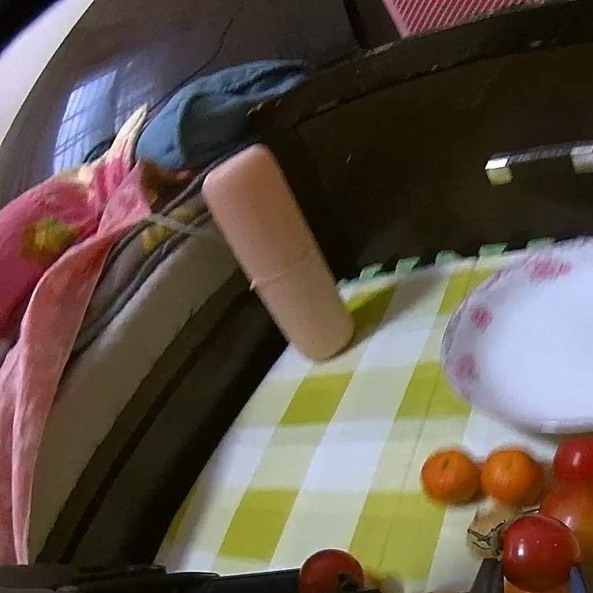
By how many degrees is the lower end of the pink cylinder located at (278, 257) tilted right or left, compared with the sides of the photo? 28° right
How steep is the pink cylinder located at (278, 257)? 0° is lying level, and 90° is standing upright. 86°
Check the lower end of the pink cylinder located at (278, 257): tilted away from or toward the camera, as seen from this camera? away from the camera
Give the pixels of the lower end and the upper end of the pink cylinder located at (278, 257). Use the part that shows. (333, 355) and (229, 158)
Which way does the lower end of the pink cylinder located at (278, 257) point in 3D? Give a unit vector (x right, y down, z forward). (0.47, 0.80, 0.37)
